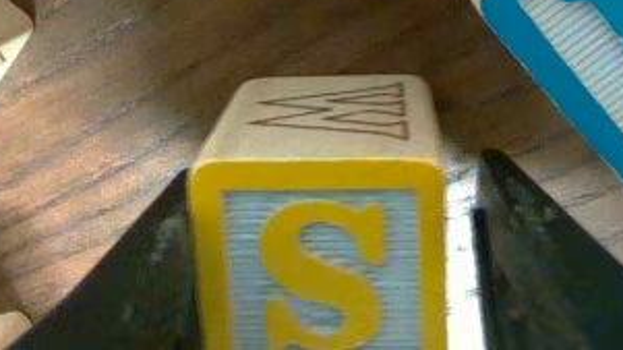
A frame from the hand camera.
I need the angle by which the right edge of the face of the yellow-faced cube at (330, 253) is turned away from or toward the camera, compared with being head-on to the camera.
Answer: toward the camera by 5 degrees
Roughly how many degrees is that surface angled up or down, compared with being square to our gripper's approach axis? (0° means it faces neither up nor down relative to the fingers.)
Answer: up by 19 degrees
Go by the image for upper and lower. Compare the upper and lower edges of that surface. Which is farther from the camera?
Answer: the lower edge
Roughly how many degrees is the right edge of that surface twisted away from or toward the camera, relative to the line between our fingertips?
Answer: toward the camera by 4 degrees
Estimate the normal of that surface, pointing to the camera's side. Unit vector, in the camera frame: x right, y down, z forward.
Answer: (-0.10, 0.38, -0.92)
